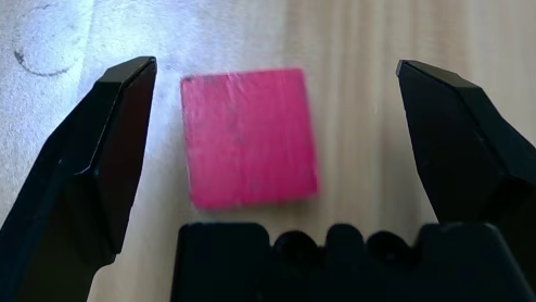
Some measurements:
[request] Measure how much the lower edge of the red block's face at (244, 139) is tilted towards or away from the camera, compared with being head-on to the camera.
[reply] 0 degrees
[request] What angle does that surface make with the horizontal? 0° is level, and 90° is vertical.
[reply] 3 degrees
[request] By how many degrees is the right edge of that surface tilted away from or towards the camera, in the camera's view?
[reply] 5 degrees away
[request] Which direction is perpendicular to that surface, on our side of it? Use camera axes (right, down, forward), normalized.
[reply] (0.15, 0.03, -0.99)
